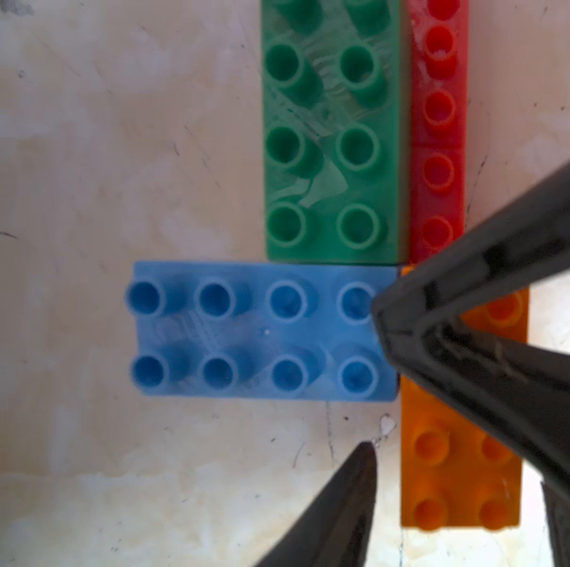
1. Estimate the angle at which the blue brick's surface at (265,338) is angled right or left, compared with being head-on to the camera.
32° left.
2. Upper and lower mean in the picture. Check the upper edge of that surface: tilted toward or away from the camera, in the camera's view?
Toward.
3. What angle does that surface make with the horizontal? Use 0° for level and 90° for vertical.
1°.
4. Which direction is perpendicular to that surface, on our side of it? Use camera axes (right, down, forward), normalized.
[-0.48, 0.10, -0.87]
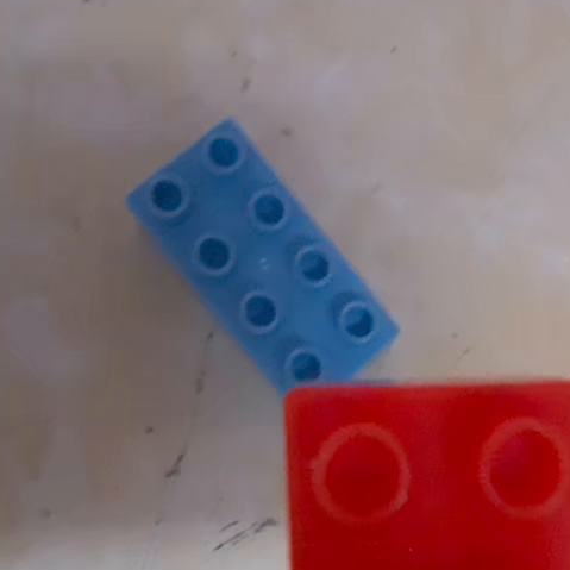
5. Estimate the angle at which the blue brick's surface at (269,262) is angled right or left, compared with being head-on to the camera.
4° left.
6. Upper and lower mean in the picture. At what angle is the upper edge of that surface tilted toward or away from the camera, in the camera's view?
13° away.
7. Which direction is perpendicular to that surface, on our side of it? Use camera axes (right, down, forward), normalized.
[-0.04, -0.20, -0.98]
